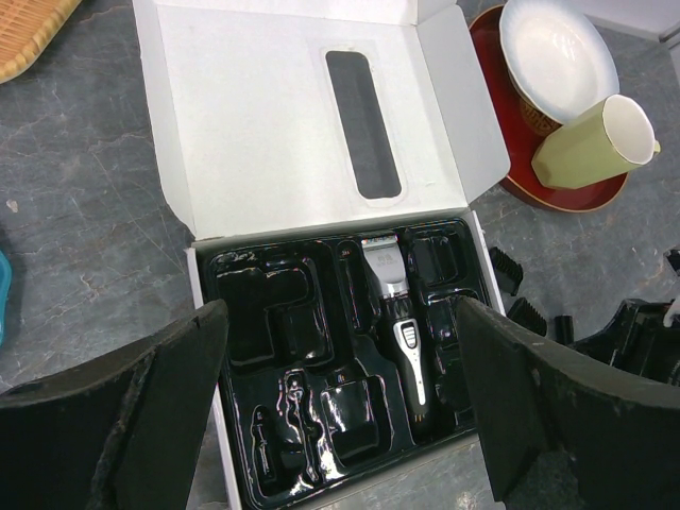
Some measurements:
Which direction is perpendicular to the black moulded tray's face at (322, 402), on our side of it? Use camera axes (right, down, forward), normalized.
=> x=0.37, y=-0.25, z=-0.89
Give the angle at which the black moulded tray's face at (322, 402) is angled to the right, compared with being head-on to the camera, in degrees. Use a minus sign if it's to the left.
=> 20
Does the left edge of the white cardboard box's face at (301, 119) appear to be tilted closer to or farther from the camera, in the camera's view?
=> Closer
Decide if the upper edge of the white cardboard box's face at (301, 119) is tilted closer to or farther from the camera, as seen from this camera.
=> Farther
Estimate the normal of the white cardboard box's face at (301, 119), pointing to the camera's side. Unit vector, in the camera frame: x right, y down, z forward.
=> x=0.35, y=-0.23, z=-0.91
